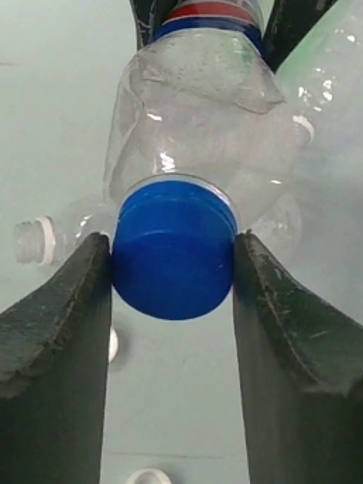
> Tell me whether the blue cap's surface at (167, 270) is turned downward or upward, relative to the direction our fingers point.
upward
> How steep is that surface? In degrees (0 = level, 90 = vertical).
51 degrees
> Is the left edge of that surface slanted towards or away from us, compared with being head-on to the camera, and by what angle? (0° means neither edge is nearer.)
3 degrees away from us
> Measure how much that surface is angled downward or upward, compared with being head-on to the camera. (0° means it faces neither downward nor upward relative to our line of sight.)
35 degrees downward
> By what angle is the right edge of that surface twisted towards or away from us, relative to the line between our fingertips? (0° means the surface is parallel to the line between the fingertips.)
1 degree towards us
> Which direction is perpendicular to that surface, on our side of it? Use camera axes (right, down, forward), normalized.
(-0.02, 0.54, -0.84)
